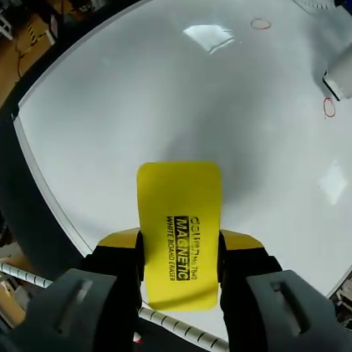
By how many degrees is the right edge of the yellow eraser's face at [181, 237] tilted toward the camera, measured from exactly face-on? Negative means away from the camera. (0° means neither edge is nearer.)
0
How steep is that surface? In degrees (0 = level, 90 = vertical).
1 degree.
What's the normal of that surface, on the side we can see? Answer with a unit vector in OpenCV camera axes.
(-0.03, 0.01, -1.00)
